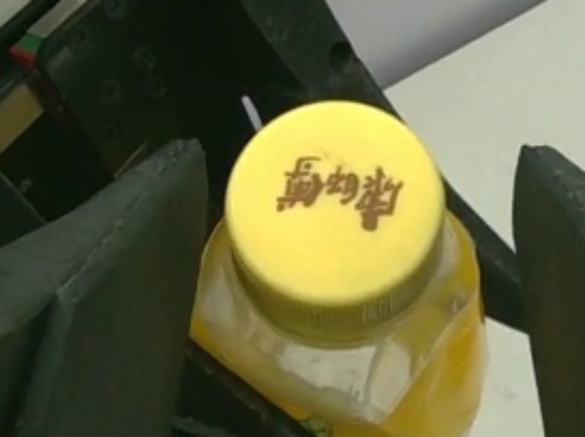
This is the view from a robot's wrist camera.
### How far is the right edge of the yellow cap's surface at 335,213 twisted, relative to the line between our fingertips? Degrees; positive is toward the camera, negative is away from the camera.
1

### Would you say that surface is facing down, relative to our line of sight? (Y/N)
N

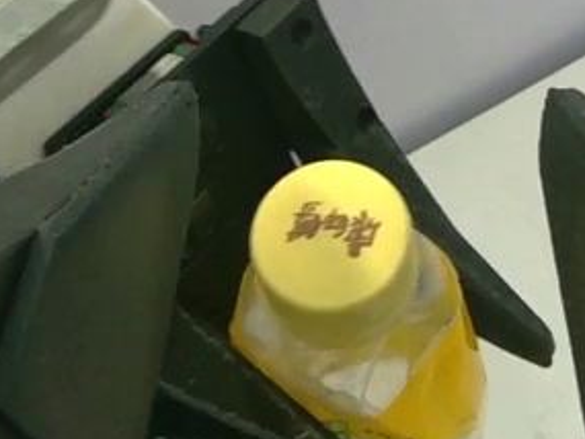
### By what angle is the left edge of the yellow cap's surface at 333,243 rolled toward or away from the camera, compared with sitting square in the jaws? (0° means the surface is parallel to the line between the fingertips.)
4° away from the camera

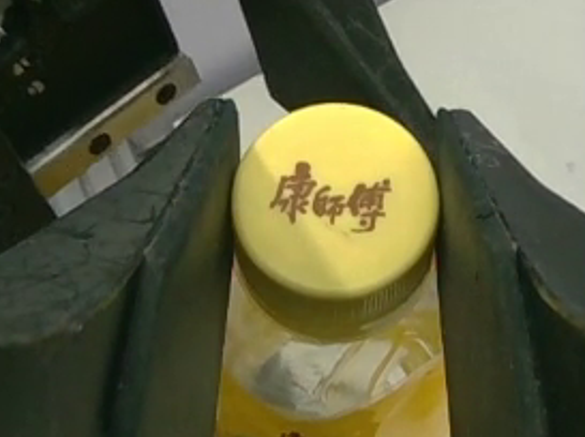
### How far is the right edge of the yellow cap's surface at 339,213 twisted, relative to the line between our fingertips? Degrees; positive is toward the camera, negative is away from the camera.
-5

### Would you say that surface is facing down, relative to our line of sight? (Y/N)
N

